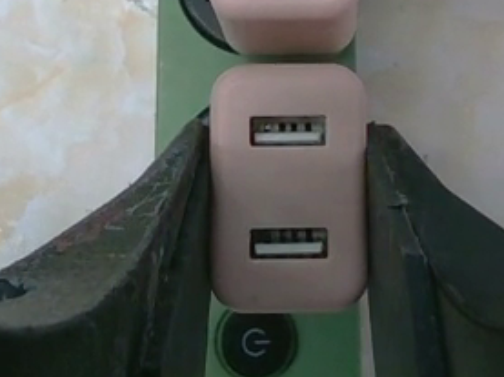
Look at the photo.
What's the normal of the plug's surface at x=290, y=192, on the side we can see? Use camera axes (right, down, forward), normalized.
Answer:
[-0.05, 0.06, -1.00]
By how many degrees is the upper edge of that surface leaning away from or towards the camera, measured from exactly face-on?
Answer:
4 degrees towards the camera.
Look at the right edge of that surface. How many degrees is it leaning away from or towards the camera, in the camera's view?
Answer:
0 degrees.
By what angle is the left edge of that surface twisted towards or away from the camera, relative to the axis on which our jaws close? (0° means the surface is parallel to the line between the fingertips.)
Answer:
1 degree towards the camera.
